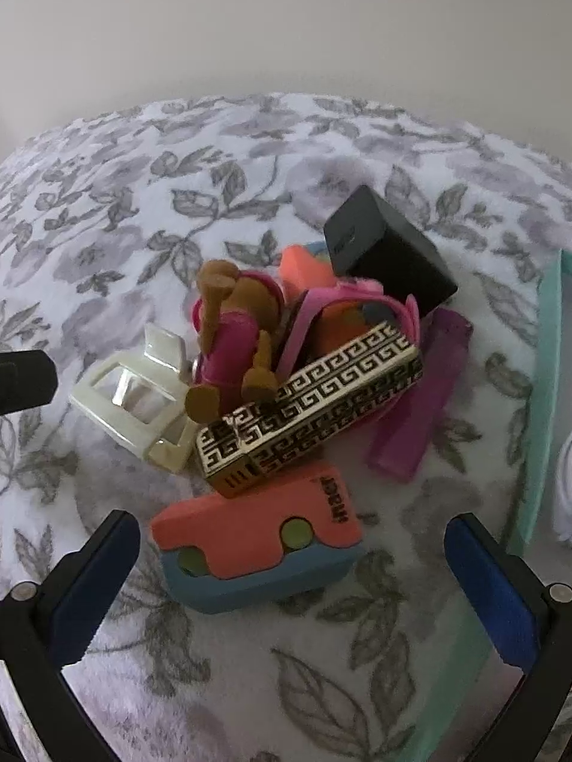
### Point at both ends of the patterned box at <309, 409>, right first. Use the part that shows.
<413, 341> and <204, 477>

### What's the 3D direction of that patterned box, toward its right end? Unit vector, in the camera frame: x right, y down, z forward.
(0.84, -0.54, 0.05)

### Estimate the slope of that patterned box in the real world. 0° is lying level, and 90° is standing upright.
5 deg

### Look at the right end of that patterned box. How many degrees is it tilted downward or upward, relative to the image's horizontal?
33 deg upward

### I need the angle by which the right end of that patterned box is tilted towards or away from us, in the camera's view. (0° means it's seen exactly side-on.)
4 deg away from us

